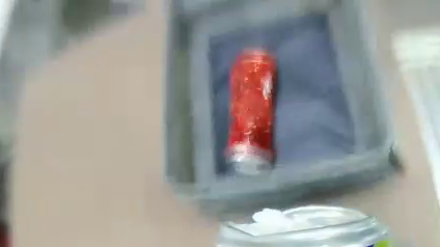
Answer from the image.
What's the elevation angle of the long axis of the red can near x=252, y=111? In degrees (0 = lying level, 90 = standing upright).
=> 5°
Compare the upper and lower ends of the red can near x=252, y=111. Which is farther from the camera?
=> Upper
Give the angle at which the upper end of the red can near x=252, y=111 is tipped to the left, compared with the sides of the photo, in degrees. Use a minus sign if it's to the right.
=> -2
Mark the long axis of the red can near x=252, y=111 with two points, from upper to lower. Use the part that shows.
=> x=254, y=49 and x=251, y=173
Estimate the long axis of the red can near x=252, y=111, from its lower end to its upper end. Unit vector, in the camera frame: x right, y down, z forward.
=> (0.03, -0.93, 0.35)
